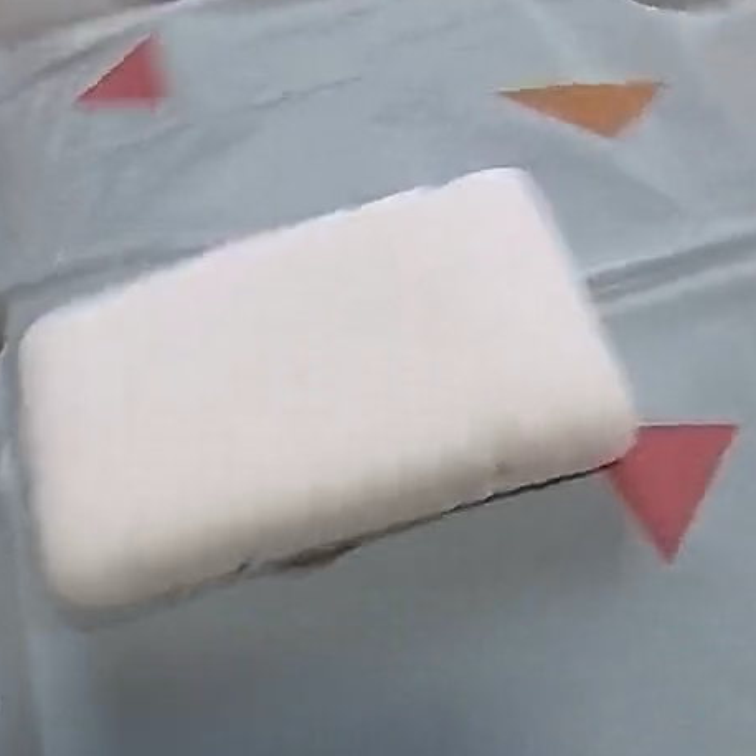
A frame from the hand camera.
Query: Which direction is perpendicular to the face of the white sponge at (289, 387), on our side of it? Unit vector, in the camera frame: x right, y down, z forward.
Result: x=-0.04, y=-0.58, z=-0.81
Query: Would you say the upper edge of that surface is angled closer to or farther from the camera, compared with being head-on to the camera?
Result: farther from the camera
